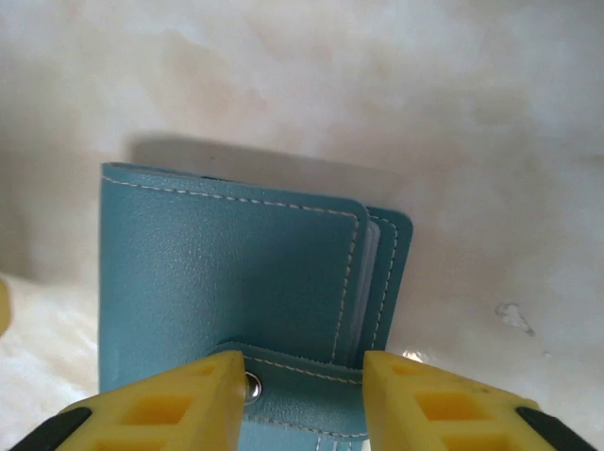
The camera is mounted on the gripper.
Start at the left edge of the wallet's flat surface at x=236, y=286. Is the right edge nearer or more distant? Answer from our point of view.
nearer
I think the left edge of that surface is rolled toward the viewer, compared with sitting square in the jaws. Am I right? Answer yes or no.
no
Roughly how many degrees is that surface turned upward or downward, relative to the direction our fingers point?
15 deg upward
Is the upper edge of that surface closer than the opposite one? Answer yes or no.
yes
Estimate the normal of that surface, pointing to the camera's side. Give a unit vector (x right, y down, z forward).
(-0.15, 0.18, -0.97)
